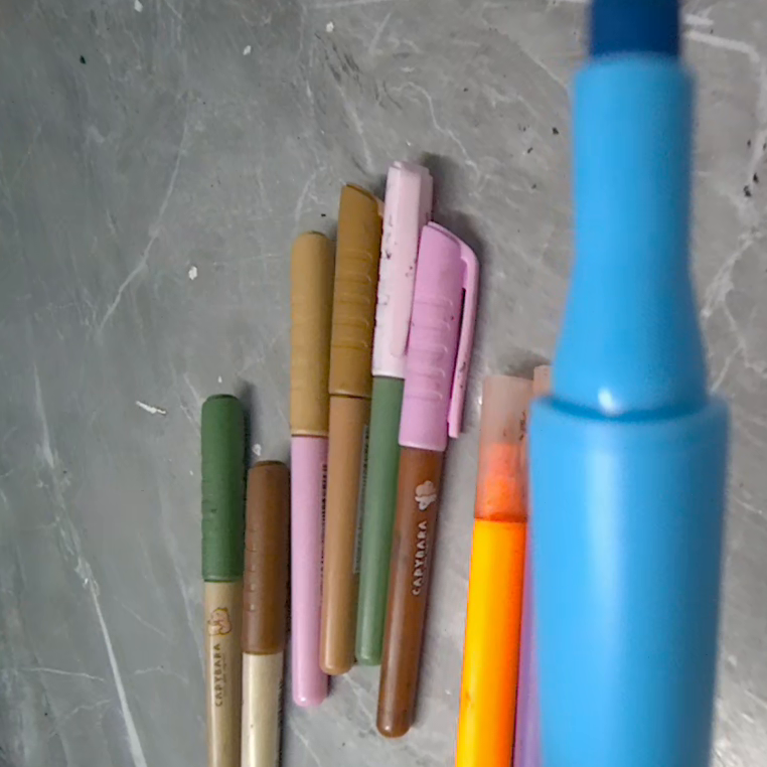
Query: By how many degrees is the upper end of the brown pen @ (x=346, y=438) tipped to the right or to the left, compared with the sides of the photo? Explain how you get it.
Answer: Ends: upper (x=358, y=187); lower (x=335, y=675)
Result: to the right by 3°
